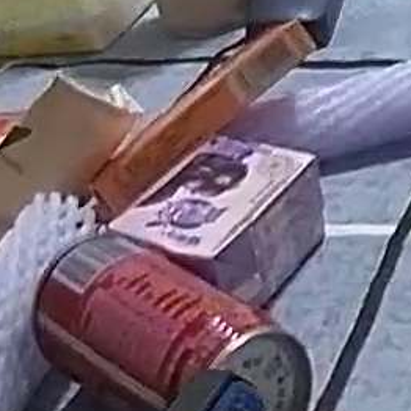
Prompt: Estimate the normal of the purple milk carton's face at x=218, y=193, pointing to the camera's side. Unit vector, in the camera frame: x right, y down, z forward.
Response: x=-0.19, y=-0.81, z=-0.55

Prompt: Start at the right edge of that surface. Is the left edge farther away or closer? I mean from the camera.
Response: Farther away.

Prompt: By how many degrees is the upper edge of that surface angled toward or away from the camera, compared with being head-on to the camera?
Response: 56 degrees away from the camera.

